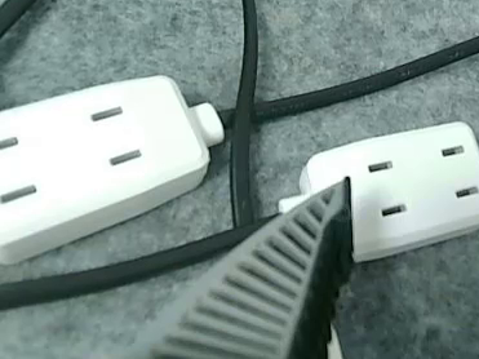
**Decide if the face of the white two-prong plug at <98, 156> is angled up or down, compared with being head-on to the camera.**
up

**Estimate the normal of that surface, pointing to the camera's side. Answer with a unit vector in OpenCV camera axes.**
[0.20, -0.31, -0.93]

